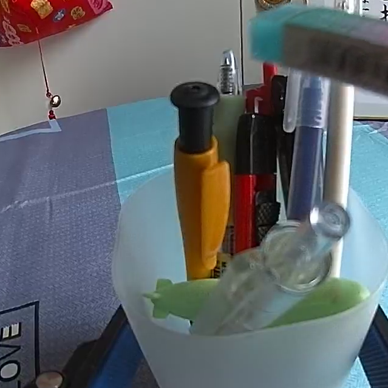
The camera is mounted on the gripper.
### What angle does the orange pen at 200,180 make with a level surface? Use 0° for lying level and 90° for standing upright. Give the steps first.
Ends: upper 195,81; lower 206,278
Axis, lower to upper (right, down, forward): [-0.06, -0.78, -0.63]
Up: [-0.10, -0.83, -0.55]
Result: 84 deg

